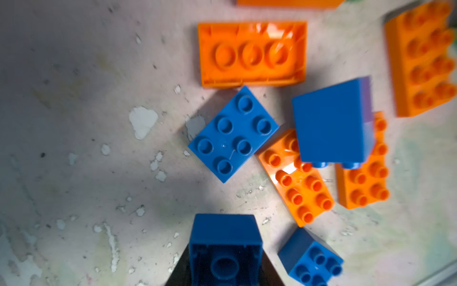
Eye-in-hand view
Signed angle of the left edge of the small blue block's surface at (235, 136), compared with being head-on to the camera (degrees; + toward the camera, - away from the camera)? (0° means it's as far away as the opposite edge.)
8
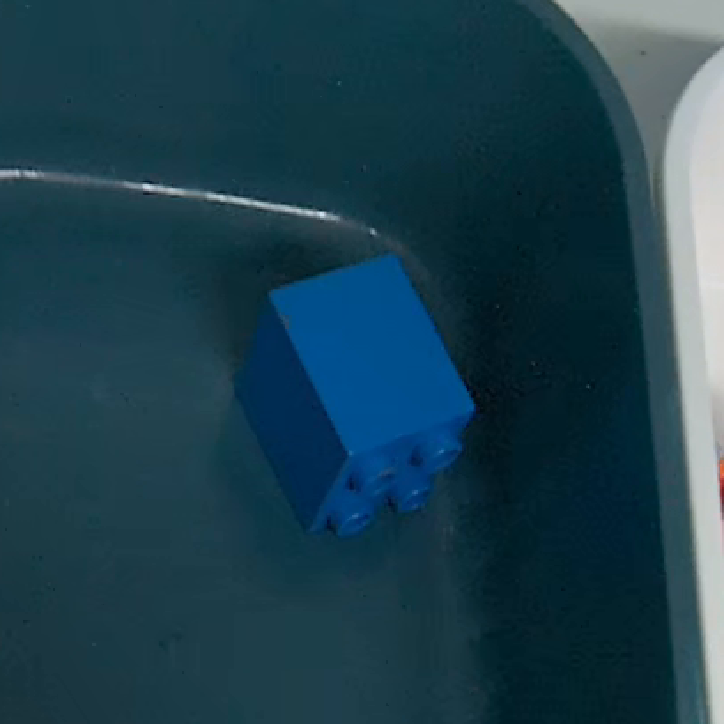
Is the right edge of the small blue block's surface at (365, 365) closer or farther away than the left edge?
Farther away.
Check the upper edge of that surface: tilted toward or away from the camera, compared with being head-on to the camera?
Away.
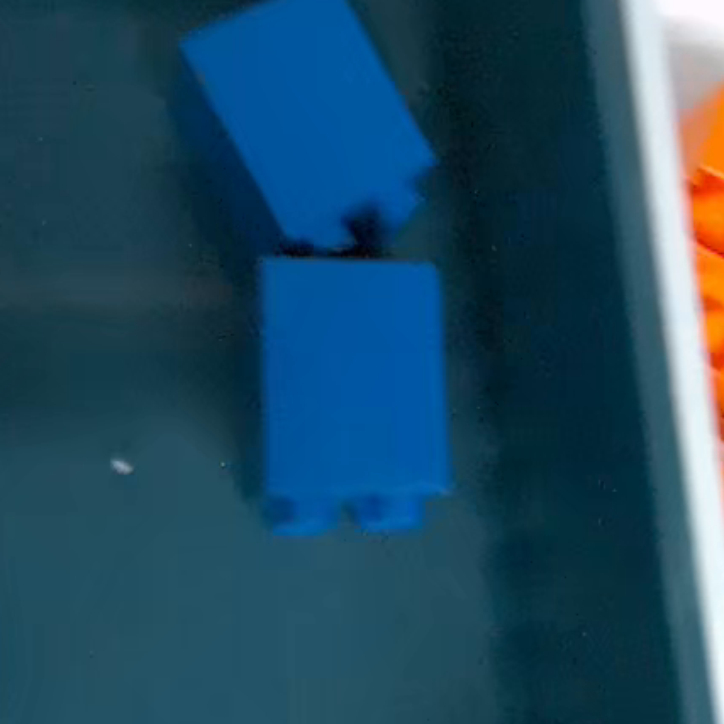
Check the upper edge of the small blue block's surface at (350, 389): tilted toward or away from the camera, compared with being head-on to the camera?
Away.
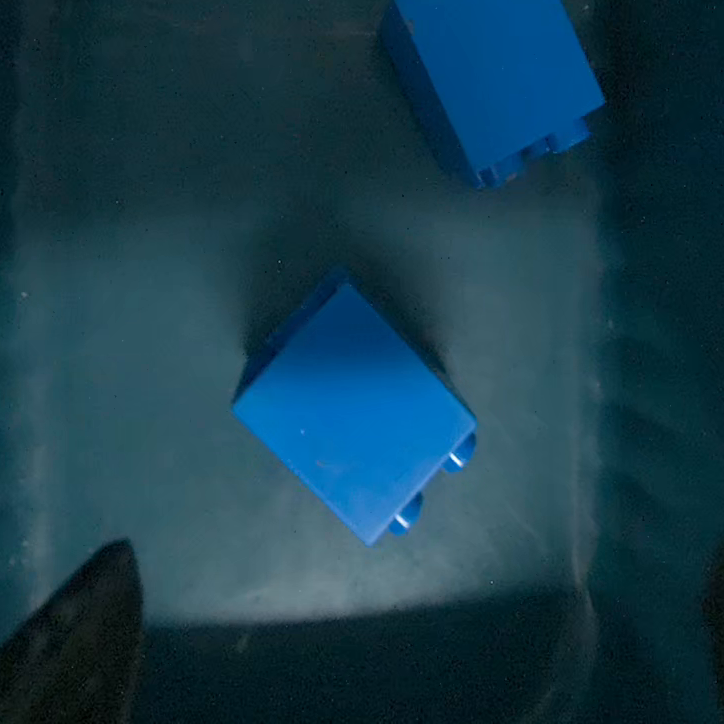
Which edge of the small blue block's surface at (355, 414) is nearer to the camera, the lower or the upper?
Upper.
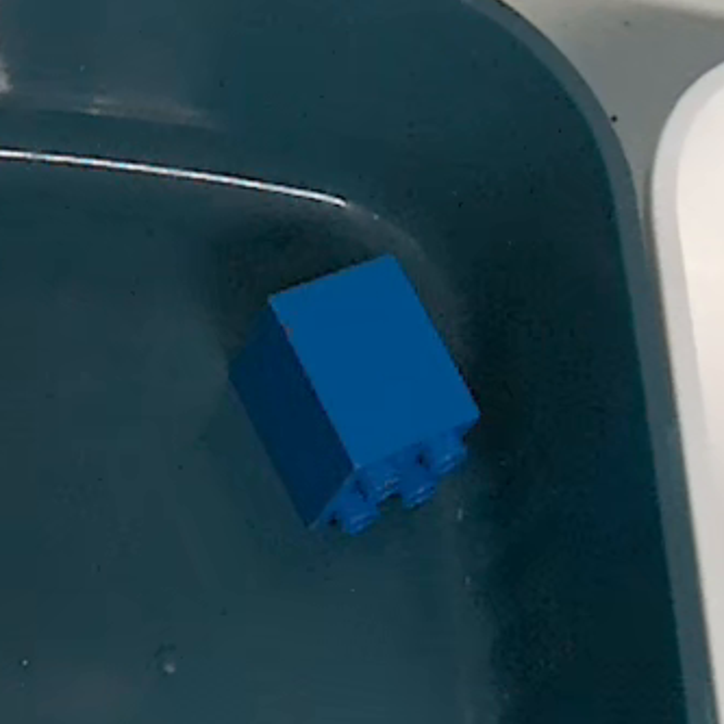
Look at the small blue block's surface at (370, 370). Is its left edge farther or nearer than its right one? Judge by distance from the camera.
Nearer.
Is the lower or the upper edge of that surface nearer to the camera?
Lower.
